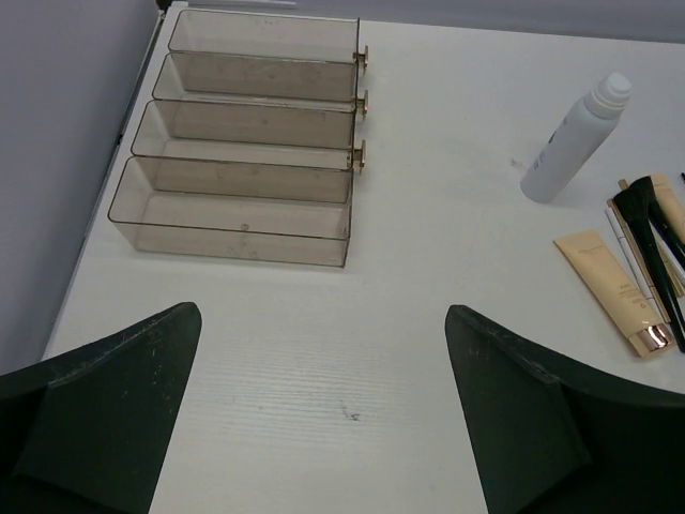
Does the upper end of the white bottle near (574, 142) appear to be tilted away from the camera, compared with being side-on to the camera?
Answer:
Nope
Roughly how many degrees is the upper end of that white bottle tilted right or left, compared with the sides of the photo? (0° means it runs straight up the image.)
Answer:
38° right
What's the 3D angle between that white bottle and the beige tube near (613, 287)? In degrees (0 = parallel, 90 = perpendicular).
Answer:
80°
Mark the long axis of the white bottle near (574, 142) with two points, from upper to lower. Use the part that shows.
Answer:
(625, 76) and (530, 199)
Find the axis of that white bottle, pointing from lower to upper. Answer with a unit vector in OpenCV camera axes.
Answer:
x=0.07, y=-0.48, z=-0.87
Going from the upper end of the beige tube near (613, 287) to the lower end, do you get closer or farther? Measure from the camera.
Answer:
Closer
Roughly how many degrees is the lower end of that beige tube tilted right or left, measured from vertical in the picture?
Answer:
36° right
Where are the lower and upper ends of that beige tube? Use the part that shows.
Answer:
(659, 351) and (571, 230)
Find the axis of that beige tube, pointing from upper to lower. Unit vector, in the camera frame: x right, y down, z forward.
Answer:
x=0.22, y=0.77, z=-0.60
